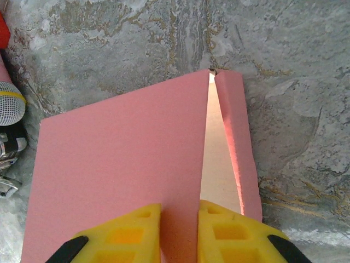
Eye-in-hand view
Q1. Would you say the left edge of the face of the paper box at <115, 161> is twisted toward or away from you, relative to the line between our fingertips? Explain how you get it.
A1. Normal (right, down, forward): (-0.63, -0.17, -0.76)
Line between the fingertips: (1.00, -0.02, -0.01)
Result: Away

